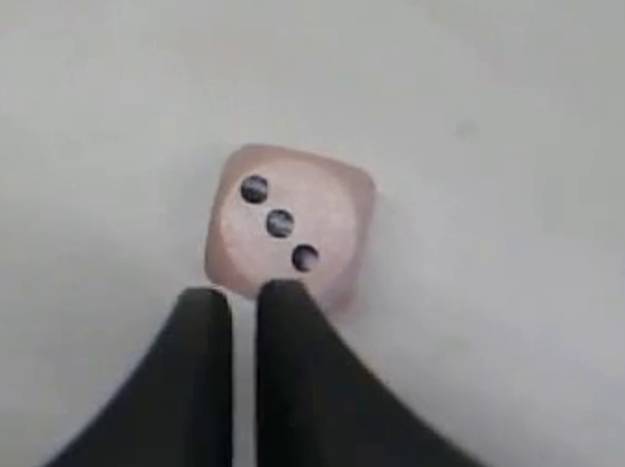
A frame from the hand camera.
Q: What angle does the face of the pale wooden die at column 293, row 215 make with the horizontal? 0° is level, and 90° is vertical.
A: 7°
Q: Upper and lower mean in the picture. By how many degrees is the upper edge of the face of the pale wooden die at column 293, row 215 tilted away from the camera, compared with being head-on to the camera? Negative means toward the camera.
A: 13
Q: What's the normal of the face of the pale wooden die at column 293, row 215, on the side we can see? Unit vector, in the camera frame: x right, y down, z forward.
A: [-0.03, -0.21, -0.98]
